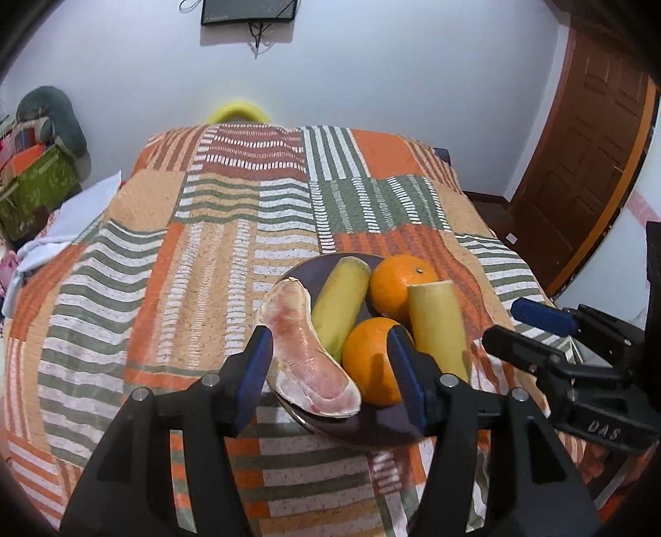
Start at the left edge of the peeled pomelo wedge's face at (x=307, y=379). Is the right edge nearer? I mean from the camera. yep
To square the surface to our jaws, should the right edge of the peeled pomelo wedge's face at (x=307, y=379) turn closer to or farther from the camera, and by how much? turn it farther from the camera by 8°
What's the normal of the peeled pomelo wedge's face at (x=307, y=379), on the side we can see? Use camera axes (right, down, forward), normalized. x=-0.12, y=-0.54, z=-0.84
